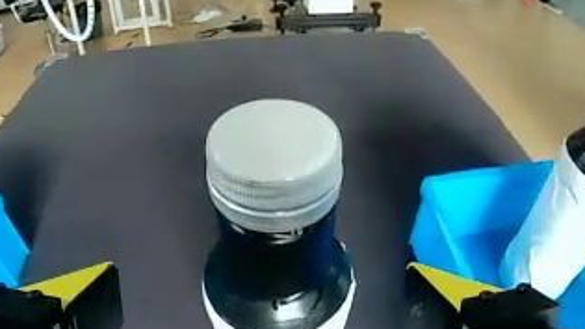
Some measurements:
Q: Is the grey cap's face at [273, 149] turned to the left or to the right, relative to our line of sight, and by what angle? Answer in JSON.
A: {"direction": "left", "degrees": 2}
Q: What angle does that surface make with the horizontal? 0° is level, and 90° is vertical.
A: 6 degrees
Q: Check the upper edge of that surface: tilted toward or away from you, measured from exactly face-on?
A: away
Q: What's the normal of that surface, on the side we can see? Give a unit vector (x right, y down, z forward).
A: x=0.00, y=-0.68, z=-0.73
